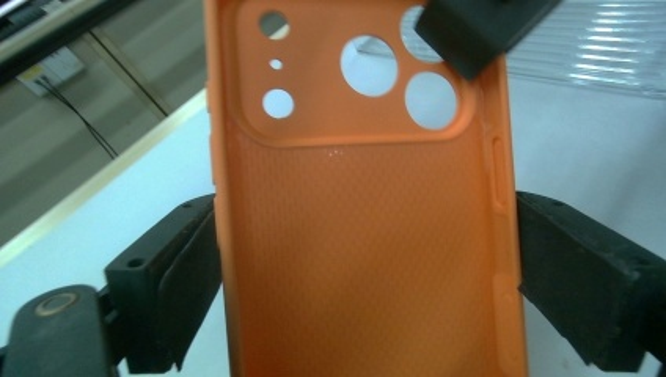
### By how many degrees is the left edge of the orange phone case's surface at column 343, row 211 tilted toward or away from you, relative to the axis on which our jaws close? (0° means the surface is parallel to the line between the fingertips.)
toward me by 2 degrees

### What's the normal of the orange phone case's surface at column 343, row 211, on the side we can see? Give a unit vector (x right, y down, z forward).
[0.04, -0.09, -1.00]

